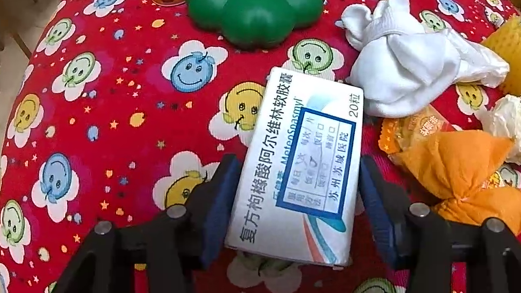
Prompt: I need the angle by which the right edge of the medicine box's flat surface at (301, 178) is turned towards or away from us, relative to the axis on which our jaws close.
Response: Away from us by 7°.

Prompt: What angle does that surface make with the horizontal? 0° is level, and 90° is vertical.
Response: 3°.

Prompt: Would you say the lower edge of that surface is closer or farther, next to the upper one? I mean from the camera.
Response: Closer.

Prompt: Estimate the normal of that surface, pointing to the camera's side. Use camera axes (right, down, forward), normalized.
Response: (-0.01, -0.38, -0.92)

